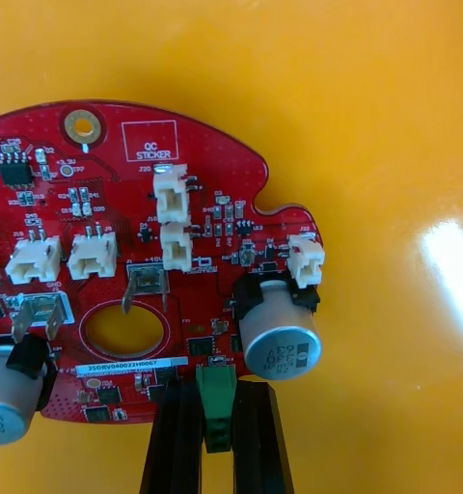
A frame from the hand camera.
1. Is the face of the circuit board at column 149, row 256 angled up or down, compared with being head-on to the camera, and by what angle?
down by 33 degrees
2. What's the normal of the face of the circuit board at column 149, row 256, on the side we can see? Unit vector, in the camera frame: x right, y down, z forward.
[0.12, 0.53, -0.84]
